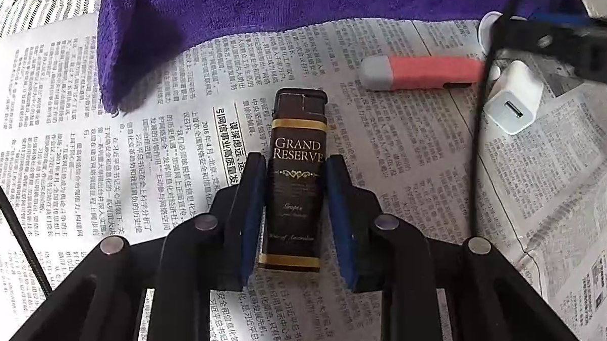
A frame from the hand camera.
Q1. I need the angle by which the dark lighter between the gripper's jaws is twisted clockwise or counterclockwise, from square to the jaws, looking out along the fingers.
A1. CW by 7°

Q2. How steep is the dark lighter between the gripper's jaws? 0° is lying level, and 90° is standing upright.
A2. 3°

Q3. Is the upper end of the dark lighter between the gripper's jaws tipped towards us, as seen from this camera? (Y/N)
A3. N

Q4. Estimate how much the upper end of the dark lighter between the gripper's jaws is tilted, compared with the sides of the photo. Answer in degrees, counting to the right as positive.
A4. 5

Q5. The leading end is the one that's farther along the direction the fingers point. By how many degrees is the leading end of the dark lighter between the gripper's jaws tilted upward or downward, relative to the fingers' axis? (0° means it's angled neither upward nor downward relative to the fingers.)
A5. up by 46°

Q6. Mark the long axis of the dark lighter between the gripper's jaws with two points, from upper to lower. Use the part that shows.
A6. (304,88) and (288,271)

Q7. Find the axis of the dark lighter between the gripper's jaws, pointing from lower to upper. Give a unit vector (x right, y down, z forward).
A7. (0.07, -0.97, 0.22)

